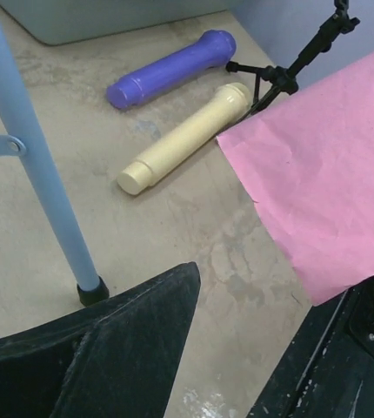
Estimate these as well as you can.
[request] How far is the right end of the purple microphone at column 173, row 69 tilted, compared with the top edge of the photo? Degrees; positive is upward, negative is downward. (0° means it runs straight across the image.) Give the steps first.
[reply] Ends: right column 234, row 39; left column 110, row 102
Result: 27
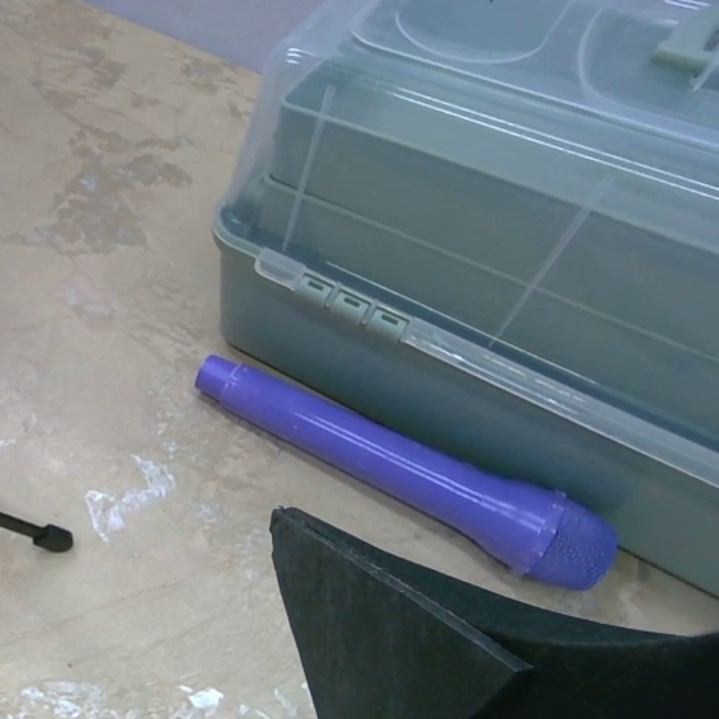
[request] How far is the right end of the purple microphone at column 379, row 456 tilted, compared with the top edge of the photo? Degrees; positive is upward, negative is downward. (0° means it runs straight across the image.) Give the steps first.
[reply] Ends: right column 607, row 570; left column 201, row 367
Result: -27
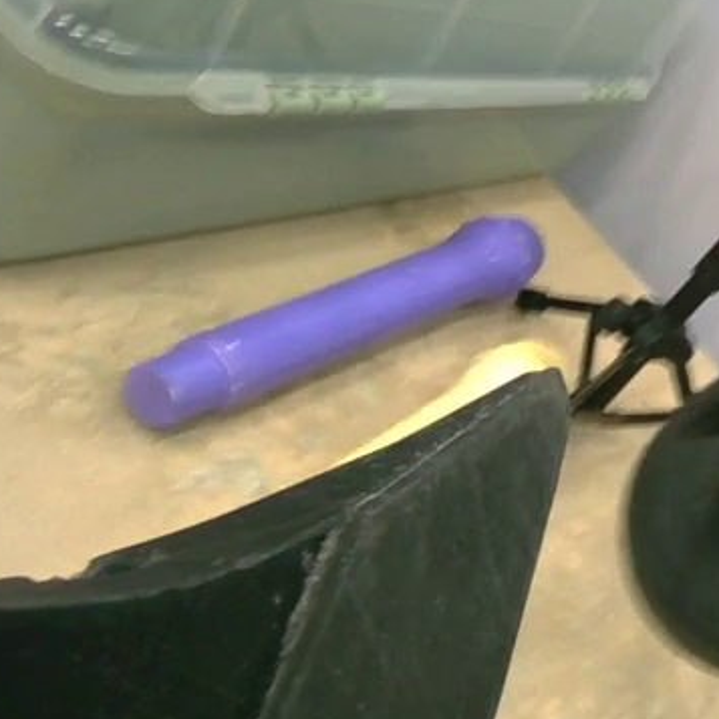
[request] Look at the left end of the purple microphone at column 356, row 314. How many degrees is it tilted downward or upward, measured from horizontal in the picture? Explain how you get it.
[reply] Ends: left column 127, row 406; right column 542, row 240
Result: downward by 22 degrees
